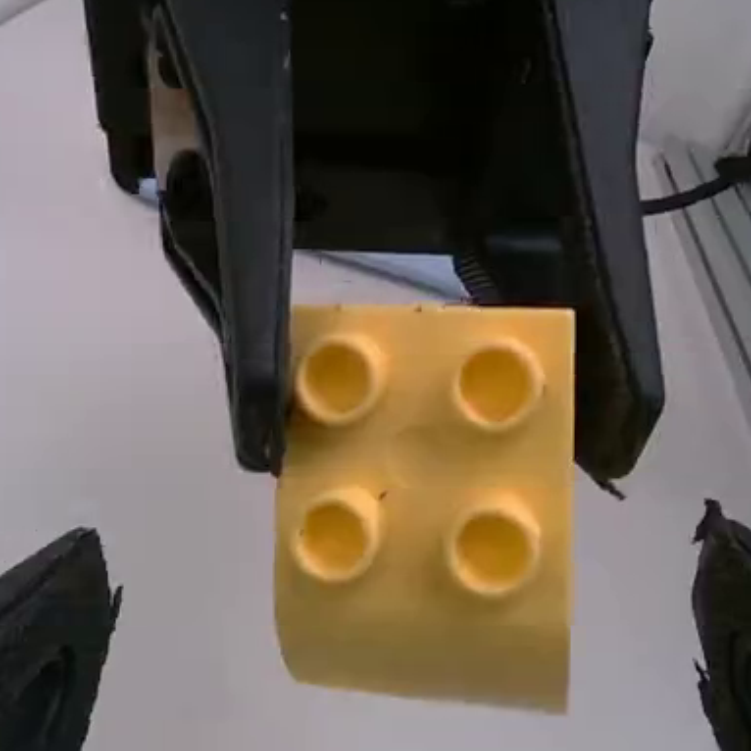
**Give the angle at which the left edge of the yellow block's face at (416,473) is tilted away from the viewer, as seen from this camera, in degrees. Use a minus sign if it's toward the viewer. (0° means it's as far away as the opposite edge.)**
5

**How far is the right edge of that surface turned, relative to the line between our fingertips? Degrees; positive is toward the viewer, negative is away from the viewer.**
6

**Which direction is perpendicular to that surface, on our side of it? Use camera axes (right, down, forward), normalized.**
x=-0.14, y=0.05, z=-0.99

